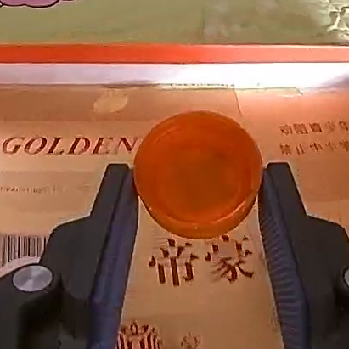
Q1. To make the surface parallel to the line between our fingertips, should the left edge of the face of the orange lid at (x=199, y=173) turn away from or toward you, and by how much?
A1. turn it away from me by 4°

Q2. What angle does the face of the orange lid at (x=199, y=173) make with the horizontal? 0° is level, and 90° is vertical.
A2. 18°

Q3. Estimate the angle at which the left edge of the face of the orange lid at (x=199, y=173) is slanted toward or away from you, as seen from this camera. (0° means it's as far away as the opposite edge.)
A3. toward me by 5°

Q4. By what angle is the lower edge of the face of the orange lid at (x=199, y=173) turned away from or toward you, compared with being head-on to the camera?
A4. toward me by 15°

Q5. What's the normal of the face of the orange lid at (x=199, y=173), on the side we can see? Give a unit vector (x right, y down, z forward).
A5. x=0.04, y=-0.25, z=-0.97

